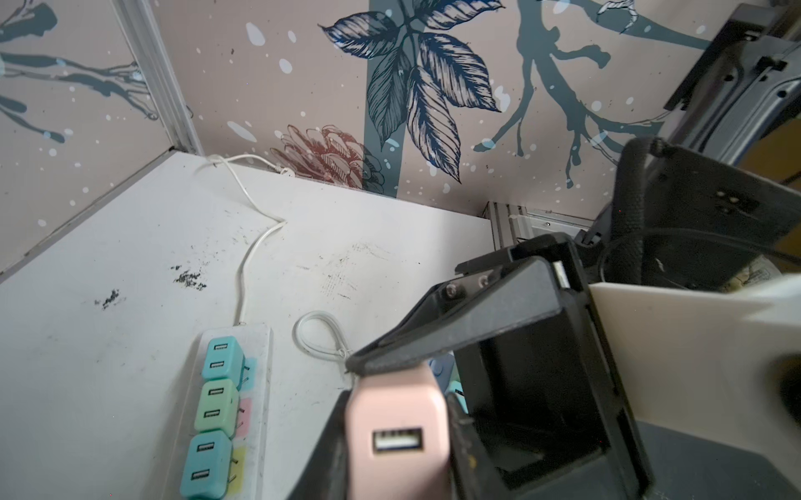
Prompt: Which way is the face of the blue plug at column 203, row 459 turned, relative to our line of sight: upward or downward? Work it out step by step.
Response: Normal (right, down, forward): (0.14, -0.68, -0.72)
Result: up

